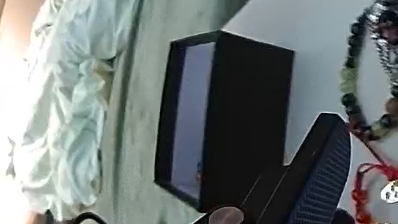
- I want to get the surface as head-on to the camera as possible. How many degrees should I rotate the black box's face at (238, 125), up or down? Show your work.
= Normal (right, down, forward): x=0.36, y=0.03, z=-0.93
Result: turn it up by 3 deg
